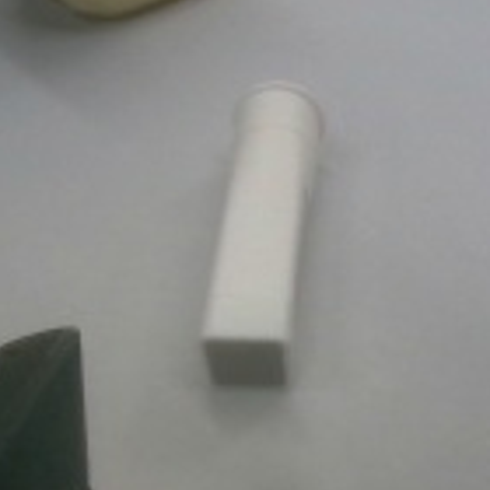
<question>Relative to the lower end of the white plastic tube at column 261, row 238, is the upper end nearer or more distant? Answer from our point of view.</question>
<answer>more distant</answer>
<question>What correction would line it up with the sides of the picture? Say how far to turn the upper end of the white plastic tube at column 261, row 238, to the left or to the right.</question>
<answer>turn it 10° to the left</answer>
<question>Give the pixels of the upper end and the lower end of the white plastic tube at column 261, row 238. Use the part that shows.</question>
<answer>column 289, row 84 and column 235, row 385</answer>
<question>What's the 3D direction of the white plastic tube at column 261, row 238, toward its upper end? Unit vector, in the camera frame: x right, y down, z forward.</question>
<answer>x=0.14, y=-0.71, z=0.69</answer>
